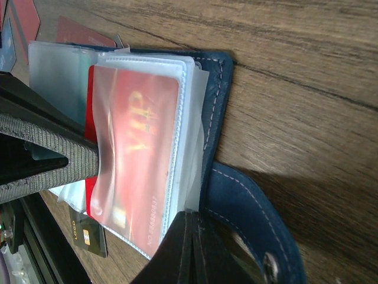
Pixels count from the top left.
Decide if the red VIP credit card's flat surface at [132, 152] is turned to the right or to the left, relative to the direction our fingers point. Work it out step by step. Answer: Normal (right, down, forward): x=-0.58, y=0.12, z=-0.81
Fingers: x=0.01, y=-0.42, z=0.91
Result: Left.
